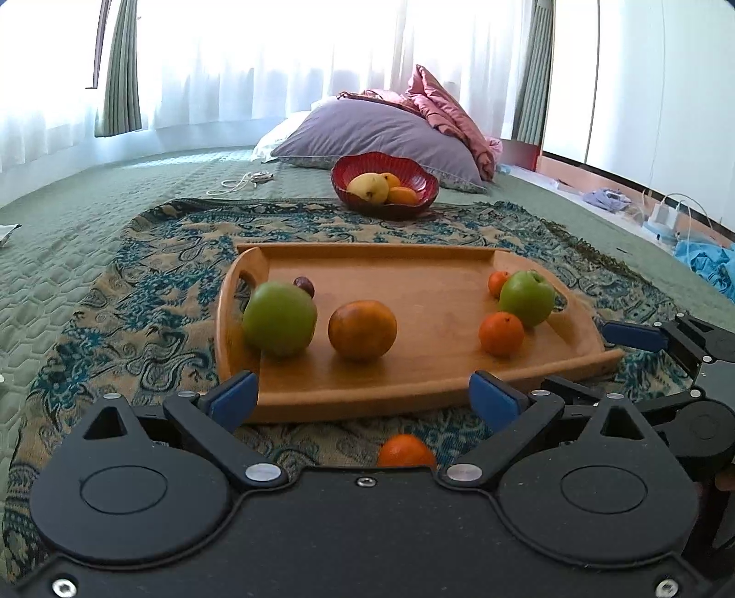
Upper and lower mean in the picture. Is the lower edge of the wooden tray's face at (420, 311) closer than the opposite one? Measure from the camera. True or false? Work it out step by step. Normal (right, down, forward): x=0.10, y=-0.85, z=-0.52
Result: True
